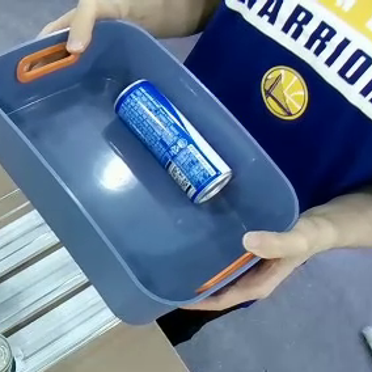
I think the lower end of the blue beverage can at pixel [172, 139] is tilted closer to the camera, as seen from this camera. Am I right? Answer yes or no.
yes
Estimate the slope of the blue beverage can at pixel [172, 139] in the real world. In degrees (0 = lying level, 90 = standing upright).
2 degrees
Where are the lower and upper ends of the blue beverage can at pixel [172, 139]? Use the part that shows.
[216, 193] and [126, 87]
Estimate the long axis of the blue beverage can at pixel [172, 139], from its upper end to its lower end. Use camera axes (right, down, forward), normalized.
x=0.60, y=0.77, z=-0.22
